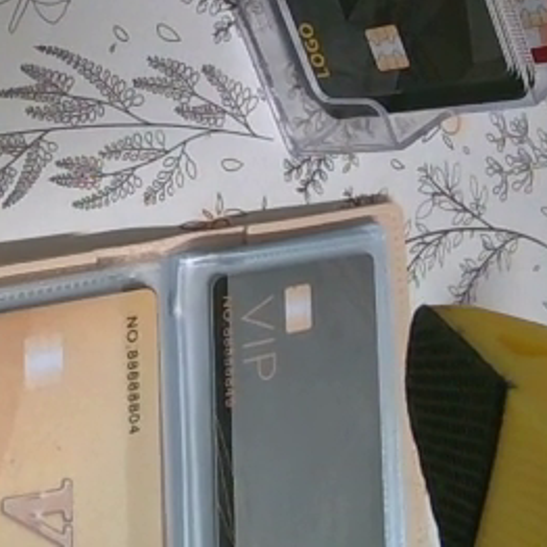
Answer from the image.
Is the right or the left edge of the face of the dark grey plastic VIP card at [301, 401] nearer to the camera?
the left edge

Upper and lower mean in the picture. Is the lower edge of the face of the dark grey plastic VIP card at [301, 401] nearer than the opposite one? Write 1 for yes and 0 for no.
0

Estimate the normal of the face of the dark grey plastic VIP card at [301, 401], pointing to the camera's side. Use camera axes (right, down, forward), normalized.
x=0.67, y=0.13, z=-0.73

